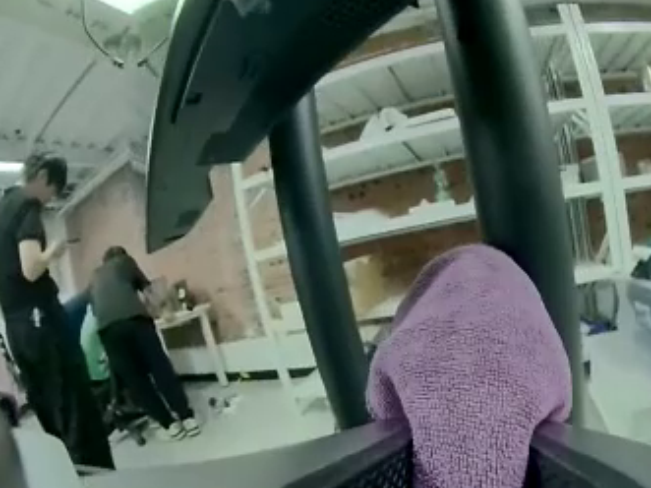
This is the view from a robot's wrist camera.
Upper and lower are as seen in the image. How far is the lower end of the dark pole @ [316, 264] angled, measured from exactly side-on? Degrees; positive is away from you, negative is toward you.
0
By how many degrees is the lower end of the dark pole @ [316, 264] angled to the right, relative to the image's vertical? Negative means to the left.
12
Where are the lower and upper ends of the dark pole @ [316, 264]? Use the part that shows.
[360, 424] and [292, 94]
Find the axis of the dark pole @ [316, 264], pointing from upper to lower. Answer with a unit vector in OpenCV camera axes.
x=0.19, y=0.98, z=-0.06
